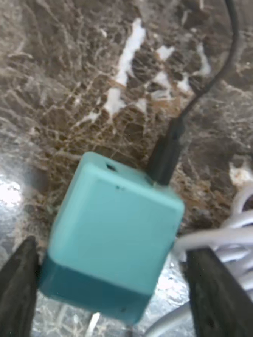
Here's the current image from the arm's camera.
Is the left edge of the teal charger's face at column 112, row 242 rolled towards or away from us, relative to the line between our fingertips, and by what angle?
7° towards us

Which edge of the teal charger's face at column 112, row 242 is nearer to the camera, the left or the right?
the left edge

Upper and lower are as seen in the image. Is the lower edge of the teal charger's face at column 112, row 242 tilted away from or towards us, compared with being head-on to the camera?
away from us

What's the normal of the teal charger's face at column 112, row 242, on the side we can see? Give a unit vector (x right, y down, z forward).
x=0.19, y=0.24, z=-0.95

